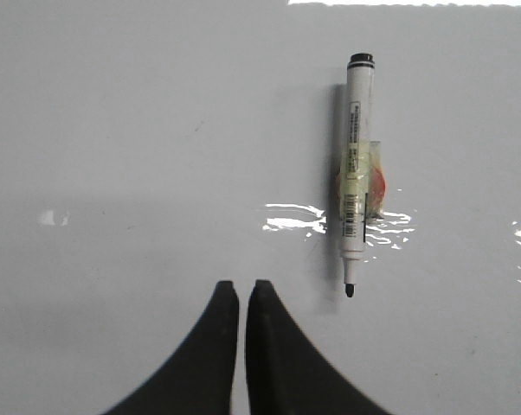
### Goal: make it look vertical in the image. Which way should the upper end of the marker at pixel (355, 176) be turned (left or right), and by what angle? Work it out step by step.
Ends: upper (360, 53); lower (350, 297)
Result: Turn it 2° left

